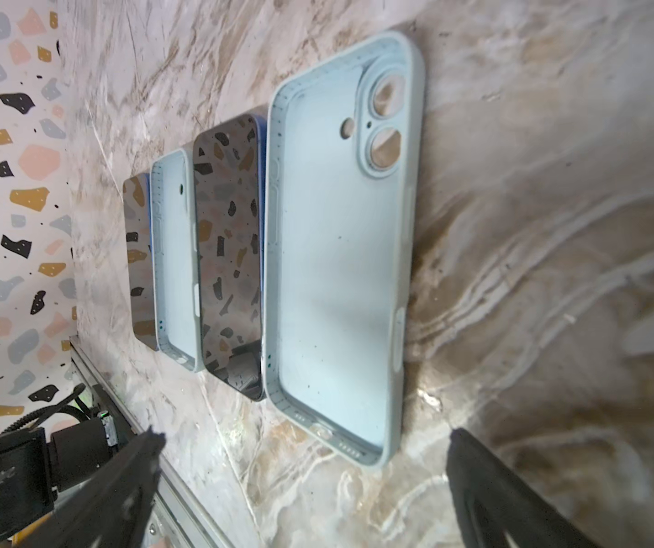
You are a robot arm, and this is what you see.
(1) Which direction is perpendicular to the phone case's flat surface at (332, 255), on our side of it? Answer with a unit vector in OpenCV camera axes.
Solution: [-0.65, 0.07, -0.75]
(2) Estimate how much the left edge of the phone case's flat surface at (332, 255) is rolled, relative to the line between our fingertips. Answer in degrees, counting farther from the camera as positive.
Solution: 46
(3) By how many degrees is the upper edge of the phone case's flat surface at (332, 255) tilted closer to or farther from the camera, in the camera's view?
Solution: Closer by 2 deg
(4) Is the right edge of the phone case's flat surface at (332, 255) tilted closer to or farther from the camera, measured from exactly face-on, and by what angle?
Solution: Closer by 40 deg
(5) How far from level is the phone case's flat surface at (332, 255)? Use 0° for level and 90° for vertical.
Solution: 1 deg
